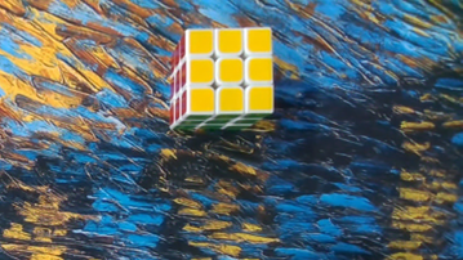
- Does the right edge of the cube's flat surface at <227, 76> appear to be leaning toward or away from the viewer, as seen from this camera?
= Away
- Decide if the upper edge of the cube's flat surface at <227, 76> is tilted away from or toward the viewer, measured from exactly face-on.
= Away
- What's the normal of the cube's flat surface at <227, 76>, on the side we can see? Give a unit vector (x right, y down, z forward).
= x=0.27, y=-0.18, z=-0.95
